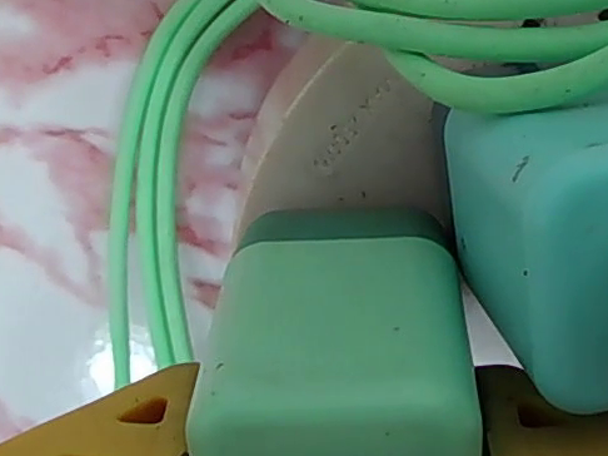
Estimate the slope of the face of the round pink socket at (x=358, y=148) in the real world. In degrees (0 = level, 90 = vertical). 3°
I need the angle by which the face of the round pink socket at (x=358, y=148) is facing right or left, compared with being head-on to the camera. Left by 6°
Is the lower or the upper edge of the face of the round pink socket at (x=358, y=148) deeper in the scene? The lower edge
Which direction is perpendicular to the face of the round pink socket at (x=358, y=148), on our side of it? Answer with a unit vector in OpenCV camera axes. x=-0.16, y=0.37, z=-0.92
